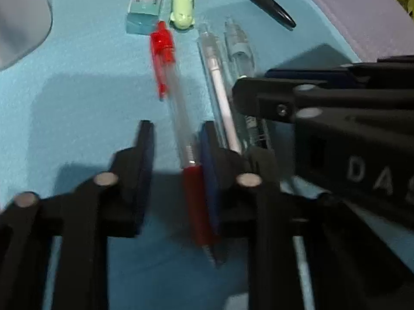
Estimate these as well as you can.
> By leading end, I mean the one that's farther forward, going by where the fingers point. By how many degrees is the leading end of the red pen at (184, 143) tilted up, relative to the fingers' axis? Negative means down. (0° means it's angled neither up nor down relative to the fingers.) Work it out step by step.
Ends: upper (158, 21); lower (211, 263)
Axis, lower to upper (right, down, forward): (-0.23, -0.93, 0.27)
Fingers: (-0.10, -0.58, 0.81)
Result: 37
